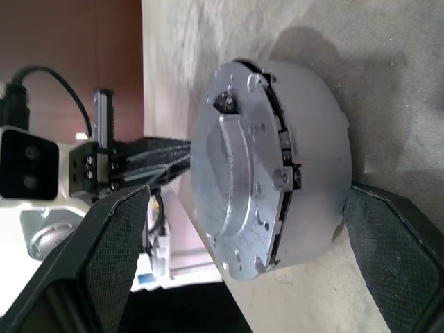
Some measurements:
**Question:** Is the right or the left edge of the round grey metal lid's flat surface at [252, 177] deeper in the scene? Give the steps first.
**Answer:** Normal (right, down, forward): [-0.91, 0.03, -0.40]
Result: the left edge

